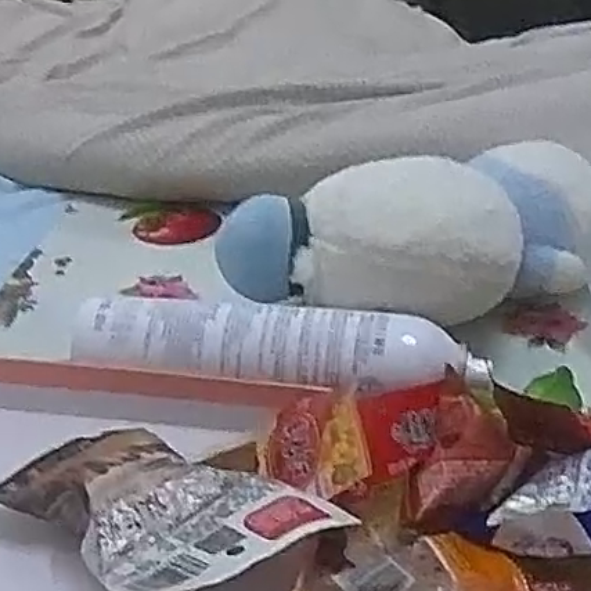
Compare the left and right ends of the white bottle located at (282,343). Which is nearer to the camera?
The right end.
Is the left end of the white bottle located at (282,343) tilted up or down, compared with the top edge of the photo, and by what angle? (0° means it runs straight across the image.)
Up by 5 degrees.
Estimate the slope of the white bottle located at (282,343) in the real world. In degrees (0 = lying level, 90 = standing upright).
0 degrees.
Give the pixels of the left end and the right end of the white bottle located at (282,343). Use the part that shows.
(73,328) and (492,363)
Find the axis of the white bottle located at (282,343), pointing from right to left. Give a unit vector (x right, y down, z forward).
(-0.98, -0.09, 0.15)
